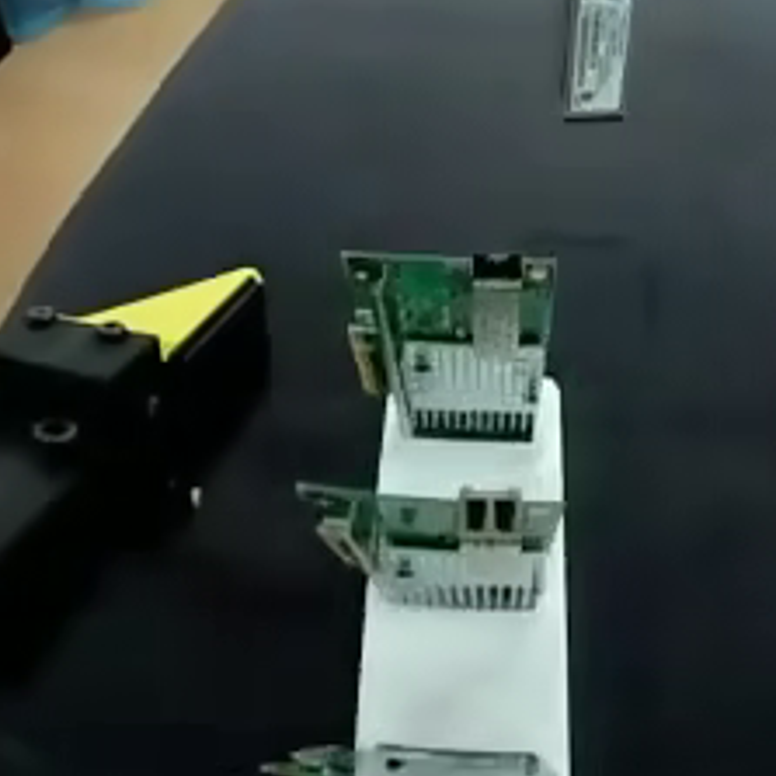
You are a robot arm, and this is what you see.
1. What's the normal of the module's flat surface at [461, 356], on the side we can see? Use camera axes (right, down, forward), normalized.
(-0.12, 0.87, -0.48)
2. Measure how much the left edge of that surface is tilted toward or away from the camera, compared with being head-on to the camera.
Away by 6°
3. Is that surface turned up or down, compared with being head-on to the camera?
Down
